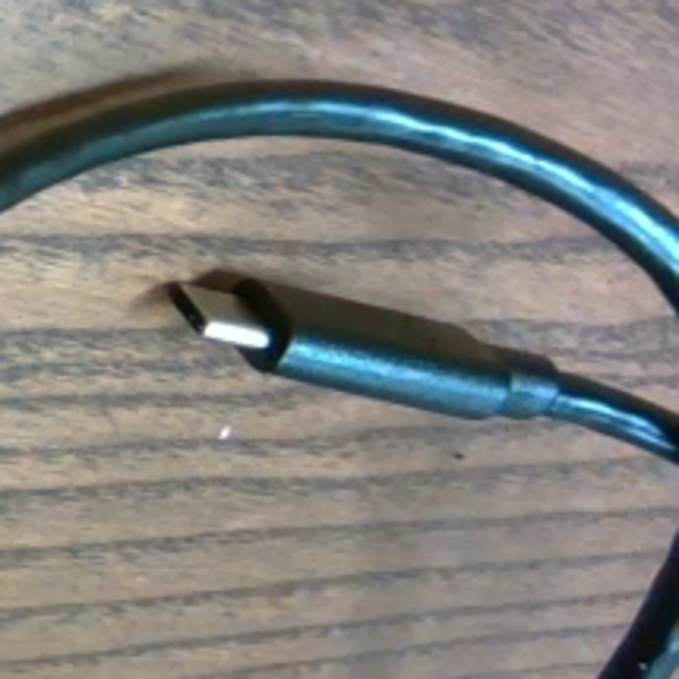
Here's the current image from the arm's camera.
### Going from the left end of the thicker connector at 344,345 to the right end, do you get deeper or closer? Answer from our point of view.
Deeper

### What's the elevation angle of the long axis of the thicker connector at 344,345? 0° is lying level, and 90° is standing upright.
6°

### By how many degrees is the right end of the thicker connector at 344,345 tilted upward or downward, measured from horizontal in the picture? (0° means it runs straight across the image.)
Down by 15°

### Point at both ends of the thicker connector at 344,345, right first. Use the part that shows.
554,400 and 169,297

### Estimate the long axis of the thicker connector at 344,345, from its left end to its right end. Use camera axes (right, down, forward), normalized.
[0.60, 0.19, 0.77]

